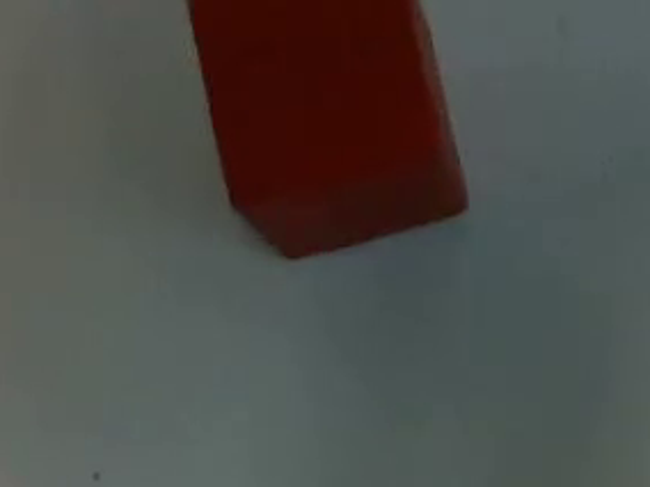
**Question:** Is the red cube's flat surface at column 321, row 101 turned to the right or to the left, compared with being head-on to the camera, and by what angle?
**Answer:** 15° to the left

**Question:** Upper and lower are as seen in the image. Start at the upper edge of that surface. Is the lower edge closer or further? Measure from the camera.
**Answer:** closer

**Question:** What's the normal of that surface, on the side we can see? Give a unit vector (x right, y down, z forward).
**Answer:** (-0.24, -0.28, -0.93)

